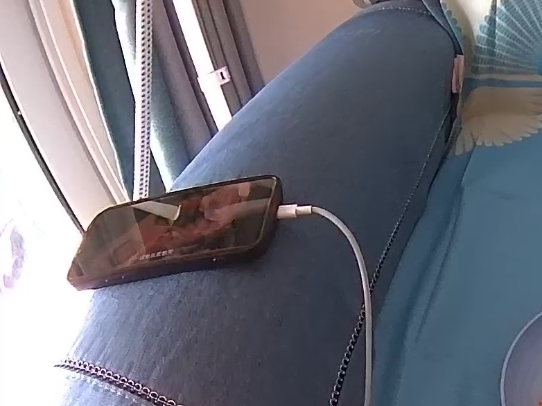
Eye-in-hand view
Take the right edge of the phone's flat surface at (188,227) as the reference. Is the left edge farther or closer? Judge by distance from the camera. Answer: farther
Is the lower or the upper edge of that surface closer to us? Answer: the lower edge
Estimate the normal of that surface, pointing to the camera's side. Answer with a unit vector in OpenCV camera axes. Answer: [-0.24, -0.77, -0.59]
